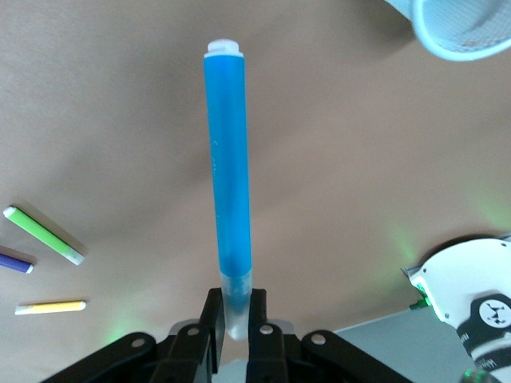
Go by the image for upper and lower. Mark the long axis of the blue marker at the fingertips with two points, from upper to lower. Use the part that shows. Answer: [223, 40] and [239, 339]
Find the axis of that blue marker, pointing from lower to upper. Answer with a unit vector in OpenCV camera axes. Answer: x=-0.02, y=-0.92, z=-0.39
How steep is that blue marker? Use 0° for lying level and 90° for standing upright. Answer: 23°
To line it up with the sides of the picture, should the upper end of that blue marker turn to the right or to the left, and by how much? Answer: turn it right by 3°
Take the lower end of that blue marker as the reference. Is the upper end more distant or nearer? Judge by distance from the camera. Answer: nearer
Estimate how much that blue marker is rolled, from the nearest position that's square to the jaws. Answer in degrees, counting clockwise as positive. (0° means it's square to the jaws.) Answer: 0
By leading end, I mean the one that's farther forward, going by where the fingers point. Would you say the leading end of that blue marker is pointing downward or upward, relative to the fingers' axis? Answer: down
